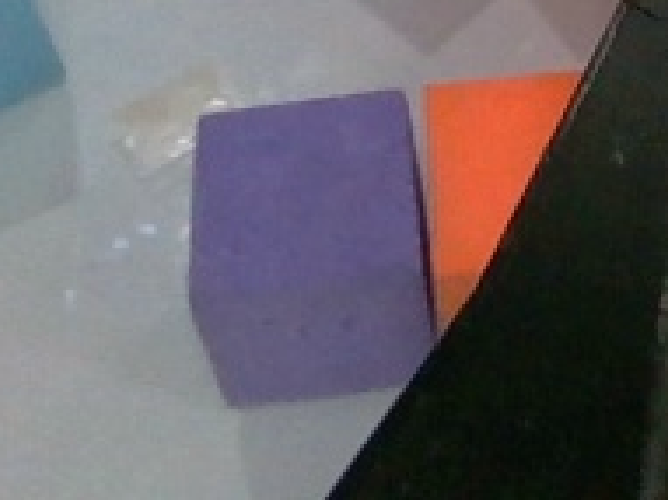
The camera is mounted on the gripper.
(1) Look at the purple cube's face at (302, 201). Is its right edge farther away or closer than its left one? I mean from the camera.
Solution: Closer.
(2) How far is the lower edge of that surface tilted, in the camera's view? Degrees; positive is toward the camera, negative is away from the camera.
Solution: 36
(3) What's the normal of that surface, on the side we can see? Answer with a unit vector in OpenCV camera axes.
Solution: (-0.15, -0.55, -0.82)
